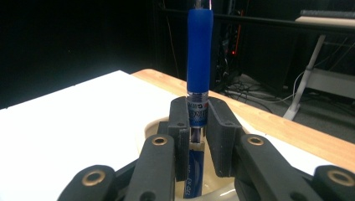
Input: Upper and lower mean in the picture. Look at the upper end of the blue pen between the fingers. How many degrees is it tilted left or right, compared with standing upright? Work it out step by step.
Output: Ends: upper (200,0); lower (196,199)
Axis, lower to upper (right, down, forward): (-0.02, -0.93, -0.36)
Up: (0.06, -0.86, -0.51)
Result: 6° left
